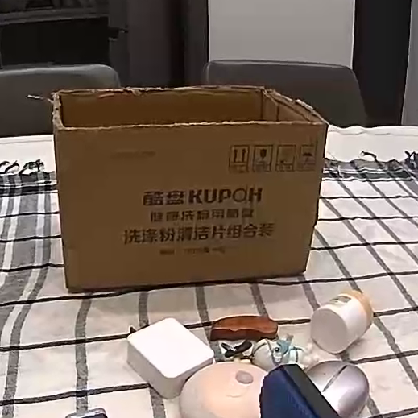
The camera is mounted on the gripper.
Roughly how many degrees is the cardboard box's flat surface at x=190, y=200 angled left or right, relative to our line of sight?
right by 14°
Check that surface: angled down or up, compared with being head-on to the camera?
down
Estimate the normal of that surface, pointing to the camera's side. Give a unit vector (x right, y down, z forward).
x=0.25, y=0.44, z=-0.86
